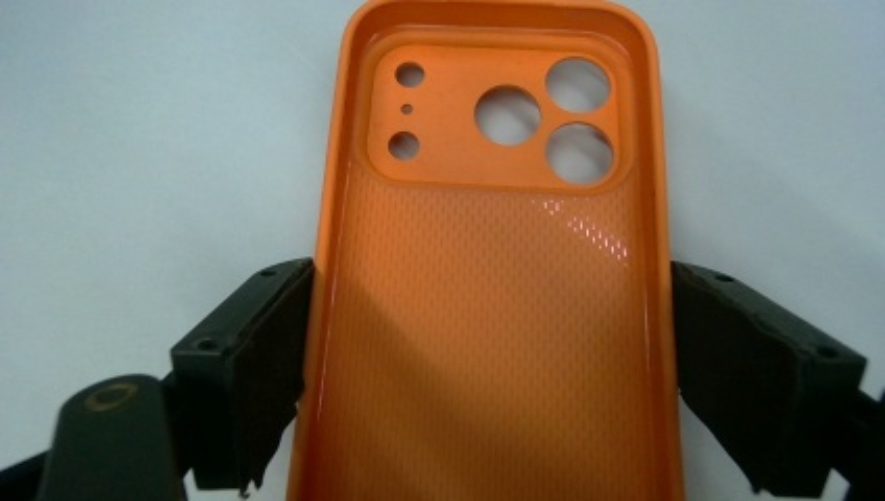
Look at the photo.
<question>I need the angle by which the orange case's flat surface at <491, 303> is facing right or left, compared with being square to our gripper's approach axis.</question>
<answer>2° left.</answer>
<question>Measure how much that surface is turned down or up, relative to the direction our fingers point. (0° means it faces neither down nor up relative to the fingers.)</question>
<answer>32° up.</answer>
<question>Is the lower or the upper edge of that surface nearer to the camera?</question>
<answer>Lower.</answer>
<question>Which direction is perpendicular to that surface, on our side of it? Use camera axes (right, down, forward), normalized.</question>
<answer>[-0.02, -0.26, -0.97]</answer>
